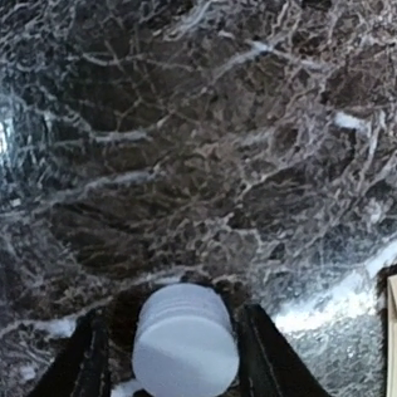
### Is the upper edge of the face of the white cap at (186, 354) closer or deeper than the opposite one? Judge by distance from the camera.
closer

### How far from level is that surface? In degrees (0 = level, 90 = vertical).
3°

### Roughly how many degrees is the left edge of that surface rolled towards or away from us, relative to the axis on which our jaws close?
away by 1°

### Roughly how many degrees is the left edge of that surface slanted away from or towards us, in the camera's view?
towards by 1°

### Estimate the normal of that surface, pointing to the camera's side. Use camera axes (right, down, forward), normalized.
[0.04, 0.11, -0.99]

